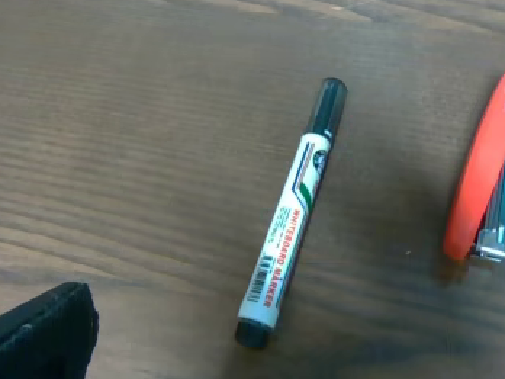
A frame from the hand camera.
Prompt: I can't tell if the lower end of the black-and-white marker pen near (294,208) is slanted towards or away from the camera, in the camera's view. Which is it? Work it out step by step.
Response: Ends: lower (246,346); upper (339,79)
Axis, upper to lower (right, down, forward): x=-0.34, y=0.85, z=-0.40
Result: Towards

